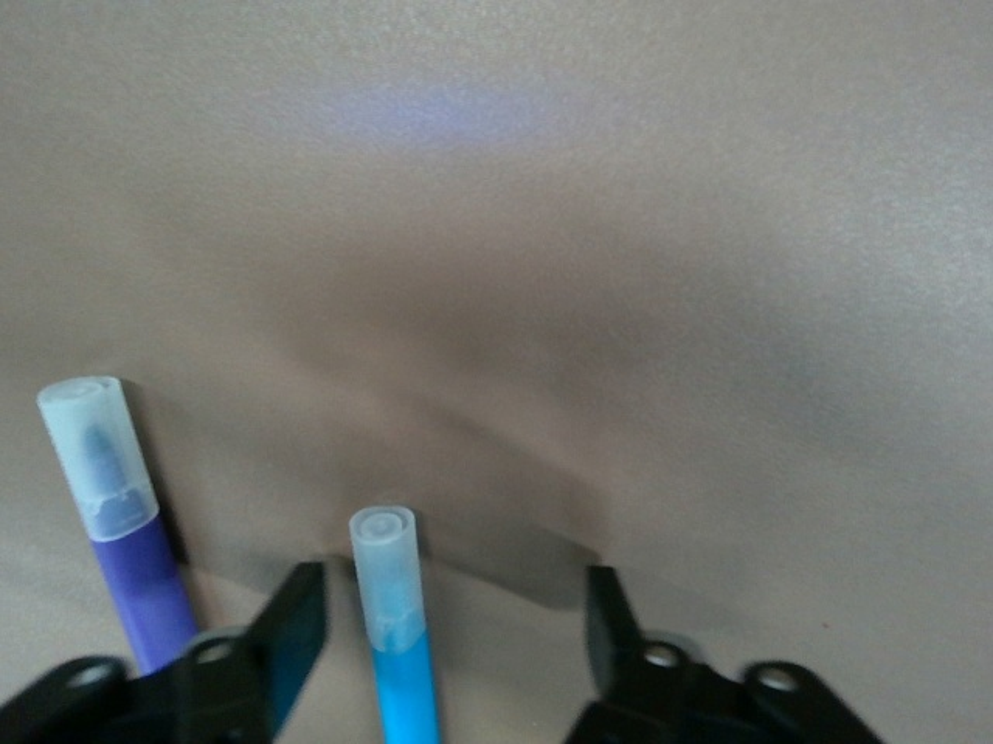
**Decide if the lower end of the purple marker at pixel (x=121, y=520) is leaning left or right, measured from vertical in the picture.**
Right

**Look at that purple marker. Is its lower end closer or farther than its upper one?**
Farther

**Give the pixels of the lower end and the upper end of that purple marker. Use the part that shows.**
(x=170, y=662) and (x=72, y=379)

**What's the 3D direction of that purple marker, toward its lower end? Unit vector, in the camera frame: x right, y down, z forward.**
(0.09, 0.94, 0.33)

